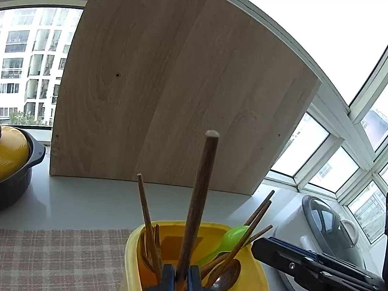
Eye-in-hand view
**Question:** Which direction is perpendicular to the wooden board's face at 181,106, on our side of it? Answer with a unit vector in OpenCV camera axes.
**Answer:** x=0.39, y=0.47, z=-0.79

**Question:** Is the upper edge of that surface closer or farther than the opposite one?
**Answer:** closer

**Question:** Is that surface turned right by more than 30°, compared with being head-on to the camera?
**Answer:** no

